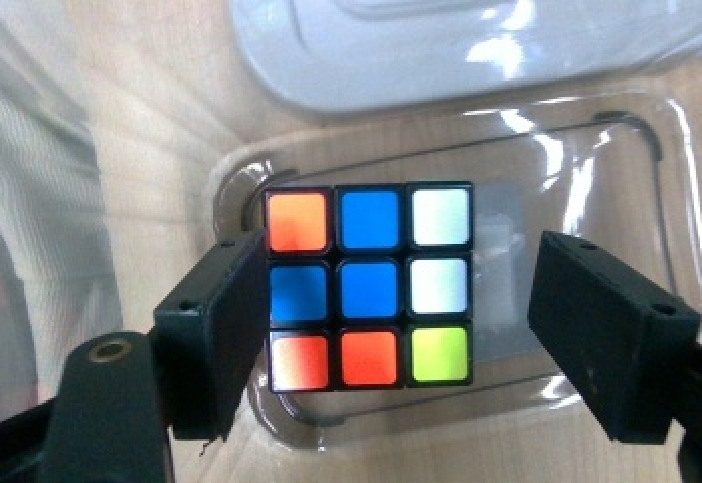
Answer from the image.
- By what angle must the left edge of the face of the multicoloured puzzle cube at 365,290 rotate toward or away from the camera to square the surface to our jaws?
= turn it 3 degrees away from the camera
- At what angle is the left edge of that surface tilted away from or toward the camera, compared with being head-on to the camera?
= 5 degrees toward the camera
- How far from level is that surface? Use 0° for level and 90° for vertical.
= 2 degrees
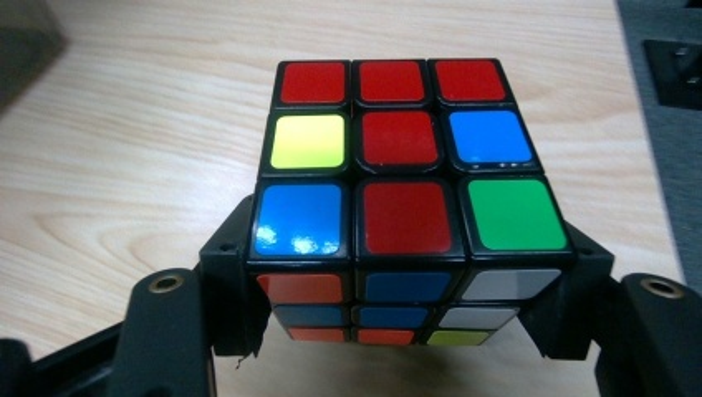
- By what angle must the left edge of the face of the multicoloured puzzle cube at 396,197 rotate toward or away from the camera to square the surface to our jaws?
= turn it 3 degrees toward the camera
